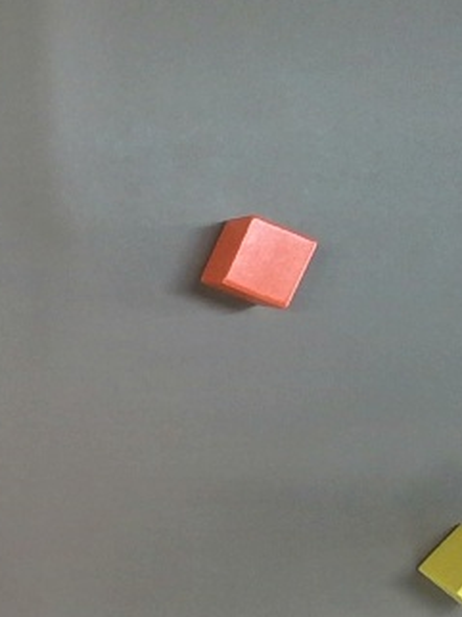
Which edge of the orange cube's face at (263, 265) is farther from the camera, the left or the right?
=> Right
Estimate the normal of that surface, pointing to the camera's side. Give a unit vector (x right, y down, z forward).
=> x=0.40, y=0.02, z=-0.92
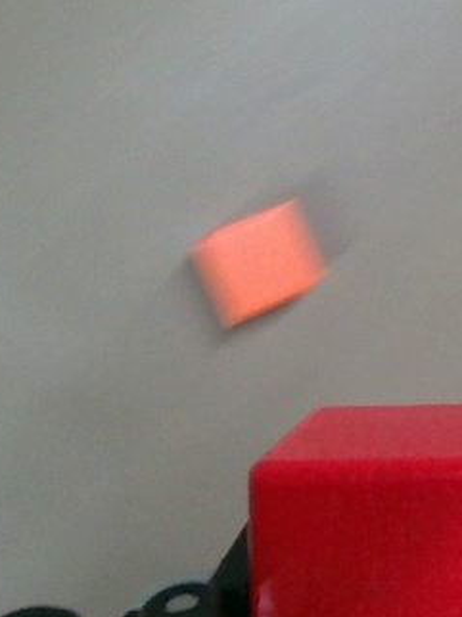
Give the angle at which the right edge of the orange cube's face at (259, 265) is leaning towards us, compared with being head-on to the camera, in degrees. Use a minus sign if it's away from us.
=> -4
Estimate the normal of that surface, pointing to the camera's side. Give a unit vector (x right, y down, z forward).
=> x=0.04, y=0.02, z=-1.00
